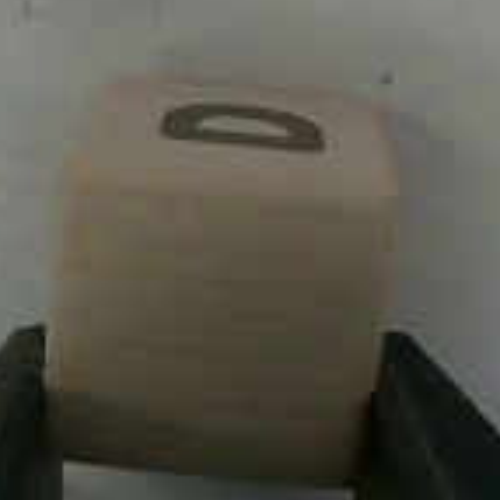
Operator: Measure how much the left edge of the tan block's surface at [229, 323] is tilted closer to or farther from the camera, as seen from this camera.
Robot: 3° farther from the camera.
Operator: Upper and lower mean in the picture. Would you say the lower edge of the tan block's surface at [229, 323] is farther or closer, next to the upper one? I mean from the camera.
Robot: Farther.
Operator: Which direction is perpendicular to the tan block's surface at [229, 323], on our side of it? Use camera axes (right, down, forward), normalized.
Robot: x=-0.03, y=0.31, z=-0.95
